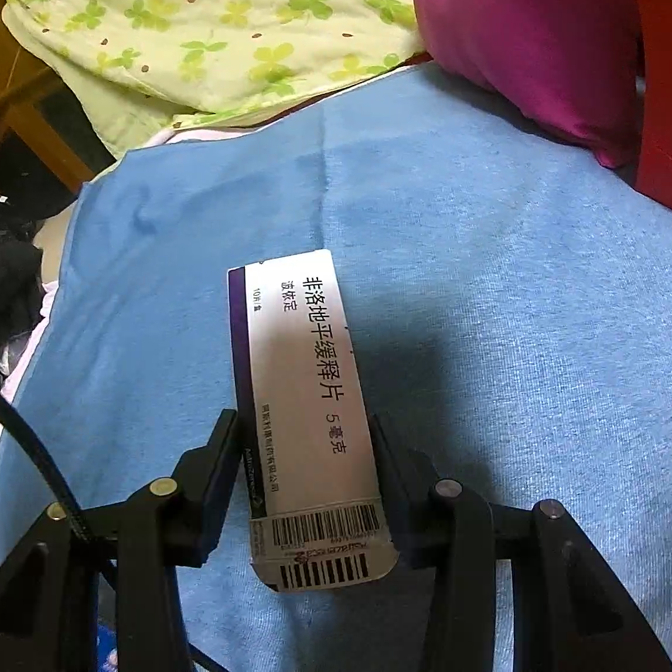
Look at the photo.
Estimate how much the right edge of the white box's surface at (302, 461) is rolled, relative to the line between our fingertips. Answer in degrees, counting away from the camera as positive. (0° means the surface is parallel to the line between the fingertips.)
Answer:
-7
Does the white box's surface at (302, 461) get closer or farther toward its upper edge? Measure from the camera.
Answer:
Farther.
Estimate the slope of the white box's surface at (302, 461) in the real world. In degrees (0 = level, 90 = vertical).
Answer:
22 degrees.
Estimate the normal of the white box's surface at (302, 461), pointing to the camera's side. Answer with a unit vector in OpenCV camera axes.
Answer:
[-0.04, -0.53, -0.84]
